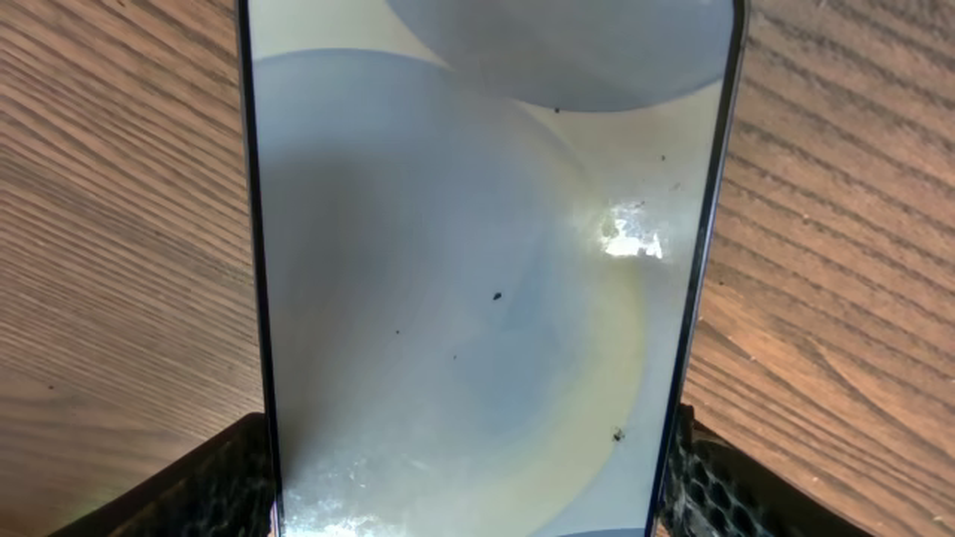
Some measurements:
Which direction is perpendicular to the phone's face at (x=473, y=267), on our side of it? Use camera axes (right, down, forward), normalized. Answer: x=0.01, y=0.24, z=-0.97
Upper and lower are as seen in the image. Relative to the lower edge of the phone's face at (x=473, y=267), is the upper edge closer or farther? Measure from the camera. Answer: closer
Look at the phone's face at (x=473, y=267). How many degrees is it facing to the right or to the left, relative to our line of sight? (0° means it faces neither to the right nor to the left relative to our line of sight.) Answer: 0 degrees
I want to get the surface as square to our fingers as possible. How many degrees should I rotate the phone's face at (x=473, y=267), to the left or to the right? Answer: turn it to the left by 1 degree
